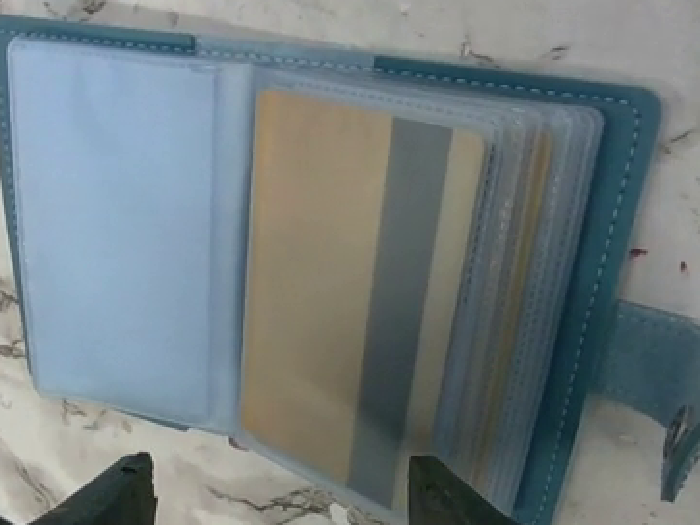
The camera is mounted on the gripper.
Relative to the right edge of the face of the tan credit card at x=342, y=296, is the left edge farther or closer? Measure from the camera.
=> Farther
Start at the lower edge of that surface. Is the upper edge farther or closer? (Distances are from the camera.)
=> Closer
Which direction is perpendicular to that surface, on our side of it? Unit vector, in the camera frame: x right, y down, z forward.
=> [-0.53, 0.22, -0.82]
